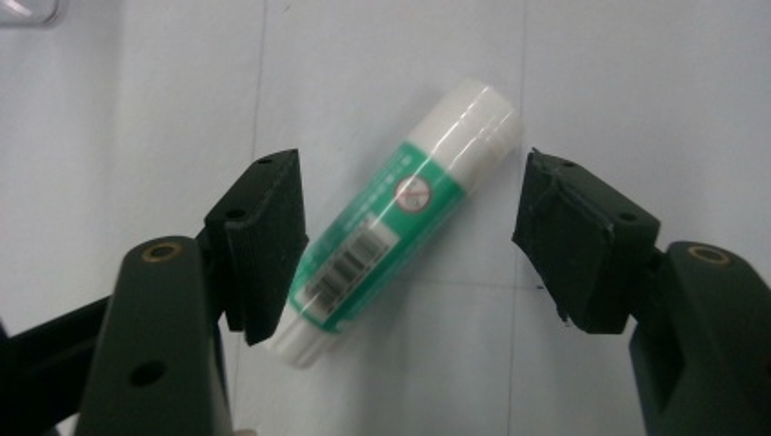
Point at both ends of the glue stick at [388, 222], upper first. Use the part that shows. [500, 92] and [276, 353]
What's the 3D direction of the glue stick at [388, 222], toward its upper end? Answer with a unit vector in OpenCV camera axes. (0.65, -0.76, -0.05)
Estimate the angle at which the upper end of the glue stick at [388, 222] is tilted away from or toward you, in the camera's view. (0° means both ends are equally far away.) 4° toward
